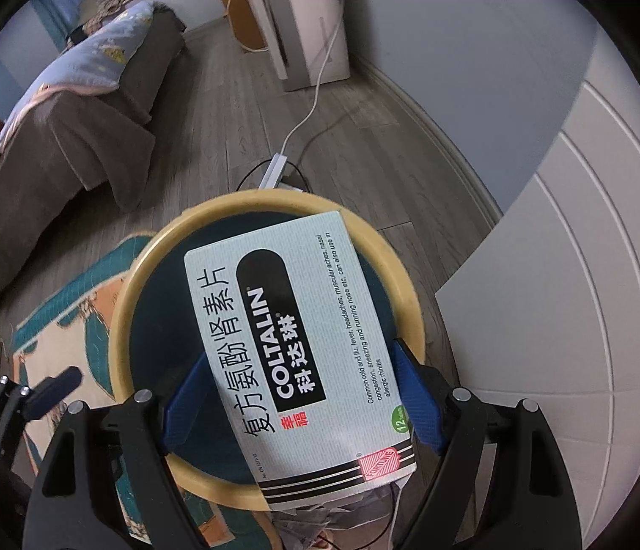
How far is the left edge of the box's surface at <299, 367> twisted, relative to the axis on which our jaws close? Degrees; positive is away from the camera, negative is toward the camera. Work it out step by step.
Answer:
Normal (right, down, forward): x=0.10, y=-0.19, z=-0.98
Line between the fingertips: x=1.00, y=0.00, z=0.07
Result: -2
